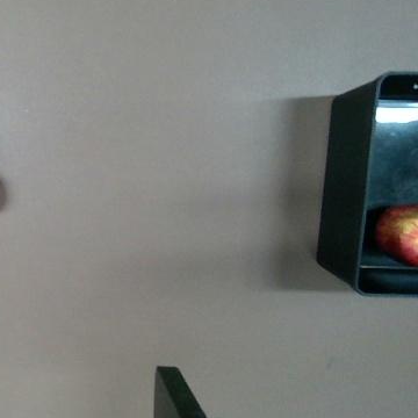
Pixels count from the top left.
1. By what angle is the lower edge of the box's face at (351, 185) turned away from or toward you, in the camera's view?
Toward me by 5 degrees
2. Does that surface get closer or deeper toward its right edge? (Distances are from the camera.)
Closer
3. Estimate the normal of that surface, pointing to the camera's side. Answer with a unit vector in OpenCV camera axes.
x=-0.98, y=-0.03, z=-0.20
